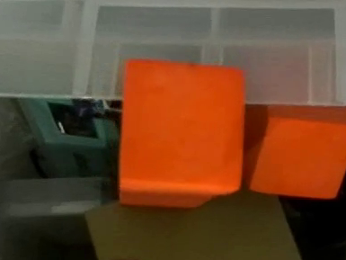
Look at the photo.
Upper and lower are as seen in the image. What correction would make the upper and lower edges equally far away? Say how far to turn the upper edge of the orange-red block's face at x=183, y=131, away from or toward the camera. turn it 9° toward the camera
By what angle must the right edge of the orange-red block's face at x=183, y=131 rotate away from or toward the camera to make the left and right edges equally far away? turn it 3° toward the camera
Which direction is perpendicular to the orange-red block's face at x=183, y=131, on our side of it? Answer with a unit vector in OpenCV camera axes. [0.03, -0.16, -0.99]
